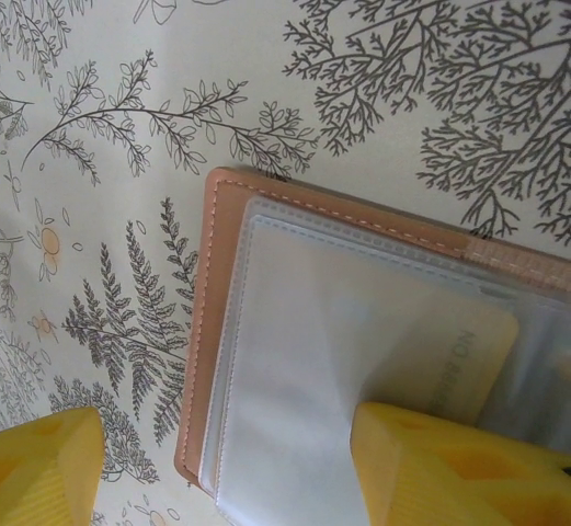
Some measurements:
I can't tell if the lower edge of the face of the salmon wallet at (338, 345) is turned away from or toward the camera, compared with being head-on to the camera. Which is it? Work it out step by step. Normal (right, down, forward): [-0.49, 0.23, -0.84]
Result: Away
